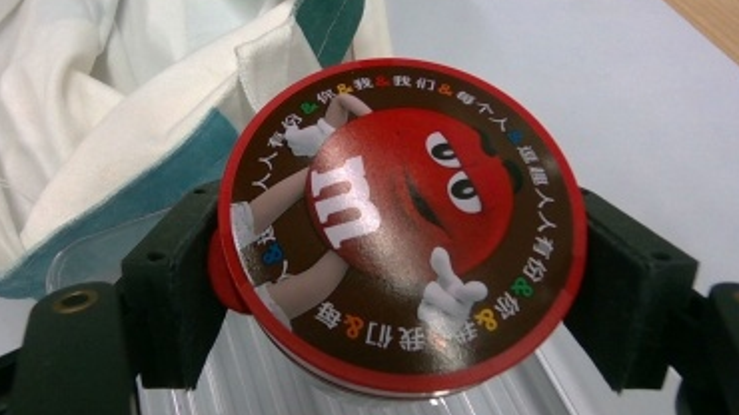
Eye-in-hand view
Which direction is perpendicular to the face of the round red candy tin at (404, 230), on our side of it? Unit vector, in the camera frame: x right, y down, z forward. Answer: x=0.07, y=-0.37, z=-0.93
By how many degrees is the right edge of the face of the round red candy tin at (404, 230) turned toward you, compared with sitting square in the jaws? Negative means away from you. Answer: -1
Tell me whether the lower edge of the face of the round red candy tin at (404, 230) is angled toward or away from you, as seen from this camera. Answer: Toward.
